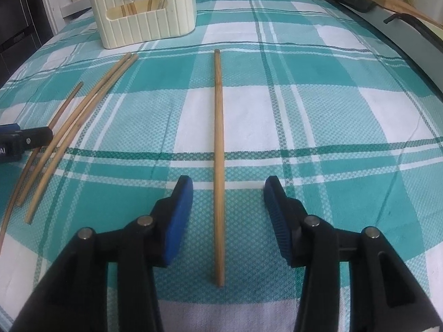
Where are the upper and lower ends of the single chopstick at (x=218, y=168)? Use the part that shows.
(x=218, y=49) and (x=220, y=286)
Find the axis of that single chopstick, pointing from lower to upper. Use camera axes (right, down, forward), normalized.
x=-0.01, y=-0.85, z=0.52
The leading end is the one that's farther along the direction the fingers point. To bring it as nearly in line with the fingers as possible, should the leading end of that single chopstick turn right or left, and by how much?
Turn it right by 2°.
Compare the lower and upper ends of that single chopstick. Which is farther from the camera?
Upper.
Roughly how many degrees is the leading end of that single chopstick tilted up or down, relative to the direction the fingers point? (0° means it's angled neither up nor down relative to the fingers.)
Up by 32°.
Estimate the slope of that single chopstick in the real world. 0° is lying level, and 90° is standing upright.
0°.
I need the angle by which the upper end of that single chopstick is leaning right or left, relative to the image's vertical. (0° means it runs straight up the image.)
0°.
